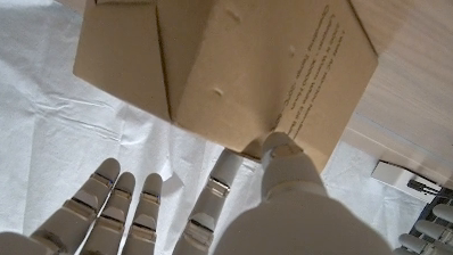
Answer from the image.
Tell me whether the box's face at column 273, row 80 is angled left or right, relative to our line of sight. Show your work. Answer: Normal (right, down, forward): (0.59, 0.23, -0.78)
Result: Right
